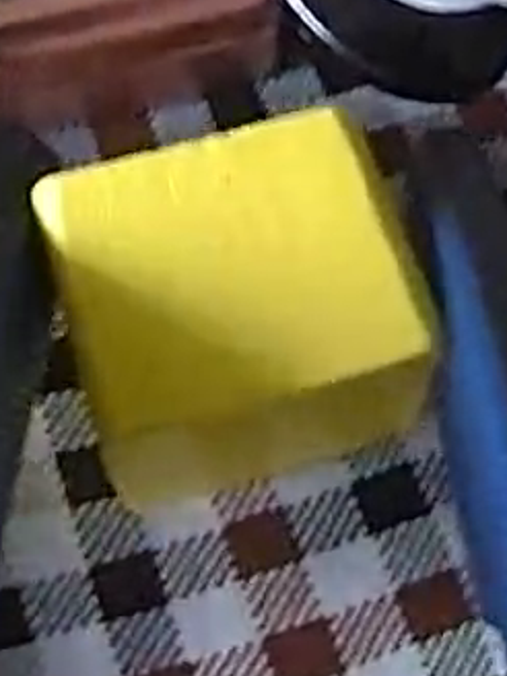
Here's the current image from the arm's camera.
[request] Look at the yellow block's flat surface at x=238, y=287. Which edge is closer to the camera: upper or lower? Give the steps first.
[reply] Normal (right, down, forward): (-0.01, -0.31, -0.95)
Result: The lower edge.
